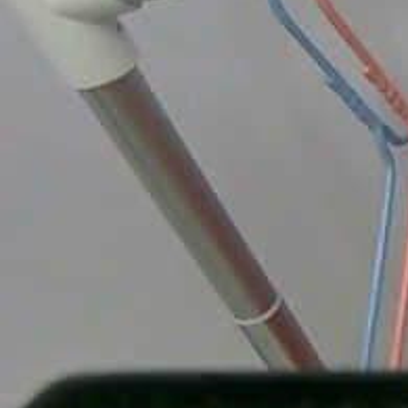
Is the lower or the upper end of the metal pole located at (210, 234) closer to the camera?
upper

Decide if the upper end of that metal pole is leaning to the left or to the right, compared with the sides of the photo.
left

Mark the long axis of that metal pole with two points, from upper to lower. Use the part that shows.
(108, 79) and (305, 379)

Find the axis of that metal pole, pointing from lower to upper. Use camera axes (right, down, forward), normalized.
x=-0.42, y=-0.73, z=-0.55

